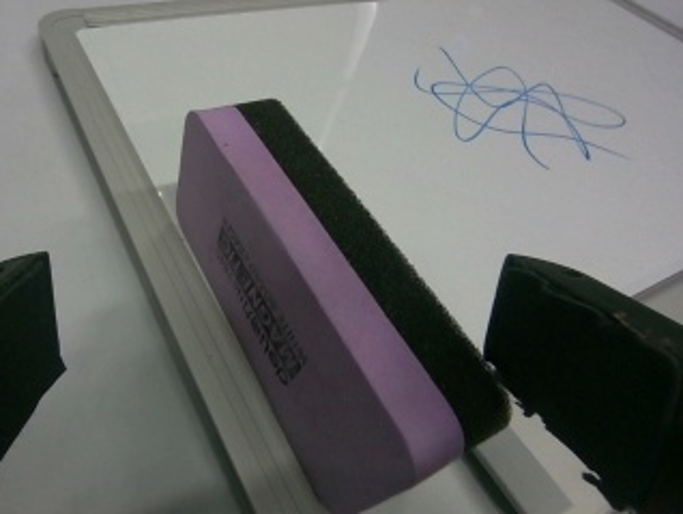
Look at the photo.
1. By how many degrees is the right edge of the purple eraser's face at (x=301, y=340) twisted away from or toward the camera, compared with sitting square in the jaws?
61° toward
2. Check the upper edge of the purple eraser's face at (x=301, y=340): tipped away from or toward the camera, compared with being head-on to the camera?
toward
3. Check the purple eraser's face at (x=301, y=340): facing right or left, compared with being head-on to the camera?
left
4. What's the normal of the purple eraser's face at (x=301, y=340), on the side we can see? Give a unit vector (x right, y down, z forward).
[-0.74, 0.22, -0.63]
